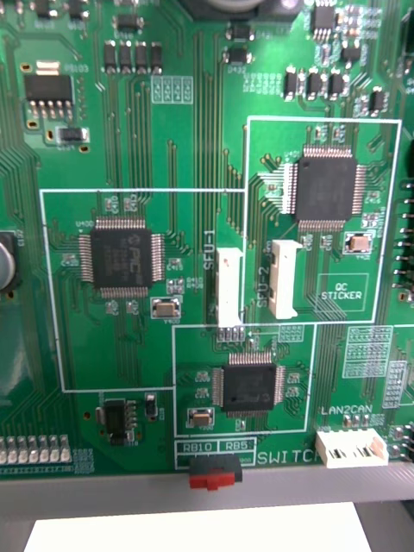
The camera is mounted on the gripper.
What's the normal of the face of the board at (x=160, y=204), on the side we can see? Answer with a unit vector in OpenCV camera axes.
[0.08, 0.26, -0.96]
